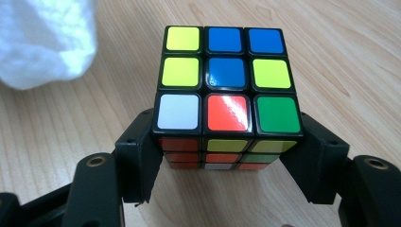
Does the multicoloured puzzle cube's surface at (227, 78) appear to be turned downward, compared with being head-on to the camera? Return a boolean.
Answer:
False
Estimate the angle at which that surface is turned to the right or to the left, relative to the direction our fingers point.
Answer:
1 degree left
